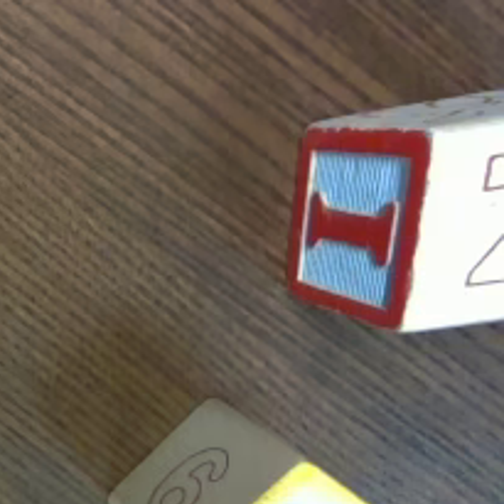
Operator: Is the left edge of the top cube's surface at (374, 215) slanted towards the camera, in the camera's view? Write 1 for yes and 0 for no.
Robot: 0
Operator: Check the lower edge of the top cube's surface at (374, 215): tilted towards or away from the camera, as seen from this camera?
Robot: Away.
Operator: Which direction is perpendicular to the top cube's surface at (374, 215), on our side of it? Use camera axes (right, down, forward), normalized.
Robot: x=-0.87, y=0.11, z=-0.47
